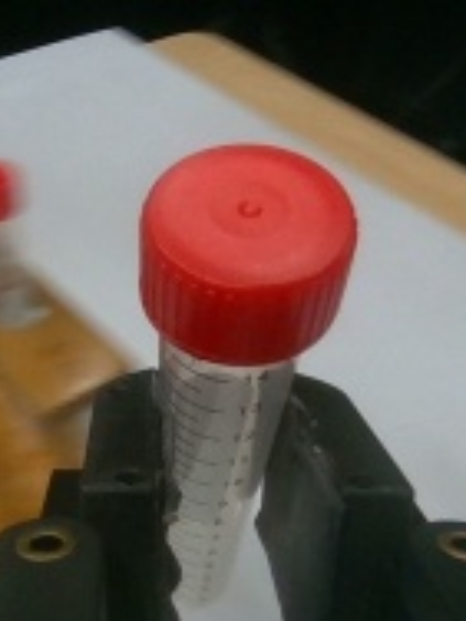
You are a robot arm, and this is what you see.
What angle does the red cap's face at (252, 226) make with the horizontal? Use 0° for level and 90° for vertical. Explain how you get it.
Normal (right, down, forward): (0.11, -0.60, -0.79)
Up: (0.12, -0.75, -0.66)
Result: 12 degrees
